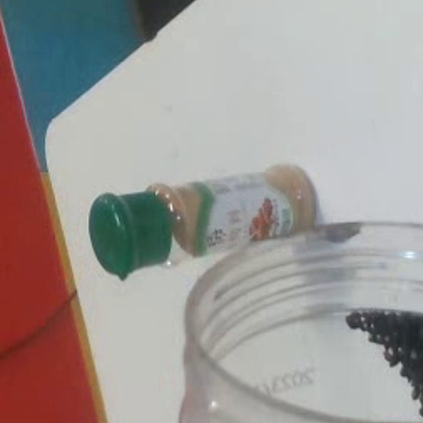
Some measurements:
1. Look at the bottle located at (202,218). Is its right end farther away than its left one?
Yes.
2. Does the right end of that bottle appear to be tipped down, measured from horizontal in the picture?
No.
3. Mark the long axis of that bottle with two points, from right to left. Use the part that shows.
(316,197) and (91,239)
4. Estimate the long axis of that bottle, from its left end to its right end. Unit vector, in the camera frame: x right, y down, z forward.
[0.86, -0.15, 0.48]
